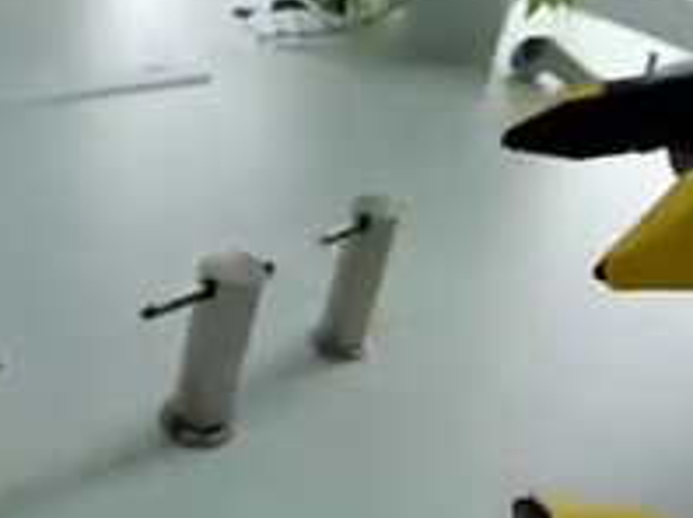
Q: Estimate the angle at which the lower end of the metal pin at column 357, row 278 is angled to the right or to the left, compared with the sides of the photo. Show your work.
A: Ends: lower column 333, row 359; upper column 378, row 196
Result: Left by 16 degrees
